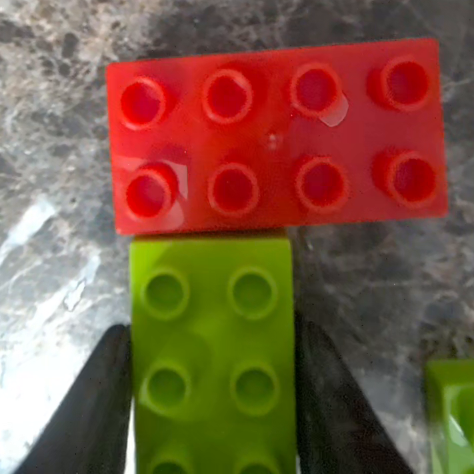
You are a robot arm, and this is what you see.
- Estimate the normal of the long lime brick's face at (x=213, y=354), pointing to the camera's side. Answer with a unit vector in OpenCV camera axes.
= [0.00, 0.23, -0.97]
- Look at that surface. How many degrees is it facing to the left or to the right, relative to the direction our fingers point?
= to the left by 4 degrees
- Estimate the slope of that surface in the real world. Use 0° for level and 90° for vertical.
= 4 degrees
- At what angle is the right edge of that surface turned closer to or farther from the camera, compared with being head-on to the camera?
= closer to the camera by 3 degrees
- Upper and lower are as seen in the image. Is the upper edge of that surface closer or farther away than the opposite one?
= closer
